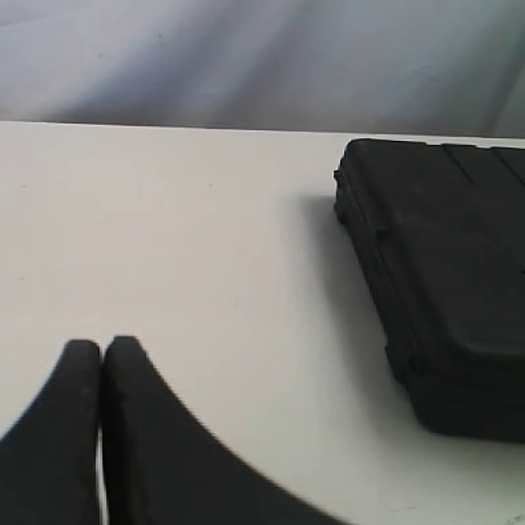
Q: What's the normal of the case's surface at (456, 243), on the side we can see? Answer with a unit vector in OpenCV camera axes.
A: x=0.16, y=-0.82, z=-0.56
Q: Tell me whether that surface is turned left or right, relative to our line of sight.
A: right
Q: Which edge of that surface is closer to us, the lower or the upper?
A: lower
